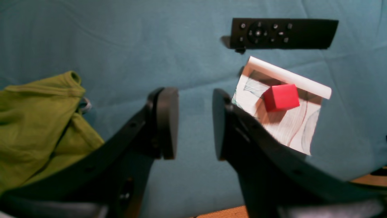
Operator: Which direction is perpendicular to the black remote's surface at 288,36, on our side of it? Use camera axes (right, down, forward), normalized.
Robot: [0.00, 0.51, -0.86]
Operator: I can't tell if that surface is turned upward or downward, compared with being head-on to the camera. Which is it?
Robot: downward
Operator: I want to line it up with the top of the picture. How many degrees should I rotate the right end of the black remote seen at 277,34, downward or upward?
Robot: turn it 1° upward
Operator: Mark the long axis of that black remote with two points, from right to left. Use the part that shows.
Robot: 334,35 and 230,33
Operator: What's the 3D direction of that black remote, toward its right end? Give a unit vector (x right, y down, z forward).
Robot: [1.00, 0.01, -0.01]
